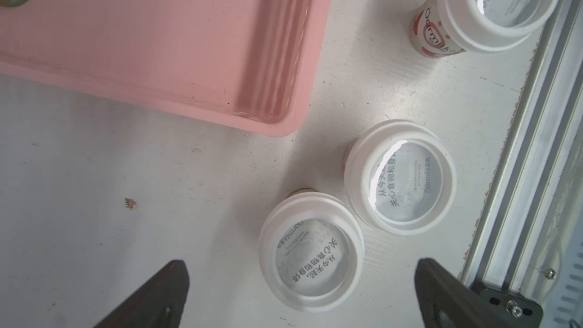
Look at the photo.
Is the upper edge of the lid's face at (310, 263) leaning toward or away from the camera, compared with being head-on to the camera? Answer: toward the camera
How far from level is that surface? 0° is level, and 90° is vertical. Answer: 2°
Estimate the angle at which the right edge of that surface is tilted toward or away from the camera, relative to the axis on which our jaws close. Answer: away from the camera by 1°
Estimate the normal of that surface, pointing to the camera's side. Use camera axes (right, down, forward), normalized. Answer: [0.04, 0.18, -0.98]
